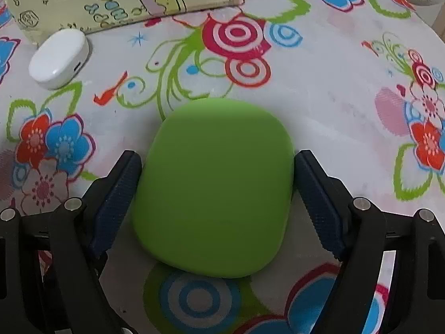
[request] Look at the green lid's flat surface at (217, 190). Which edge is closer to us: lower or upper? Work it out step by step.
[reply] Normal (right, down, forward): (-0.01, -0.30, -0.95)
Result: The lower edge
